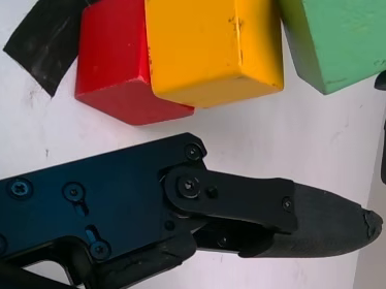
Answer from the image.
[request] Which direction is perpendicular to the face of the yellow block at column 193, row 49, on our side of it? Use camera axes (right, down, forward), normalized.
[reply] (-0.57, -0.08, -0.82)
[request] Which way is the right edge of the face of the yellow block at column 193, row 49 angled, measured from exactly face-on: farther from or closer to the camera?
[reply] Closer to the camera.
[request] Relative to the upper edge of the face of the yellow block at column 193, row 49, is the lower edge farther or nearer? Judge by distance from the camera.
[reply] Nearer.
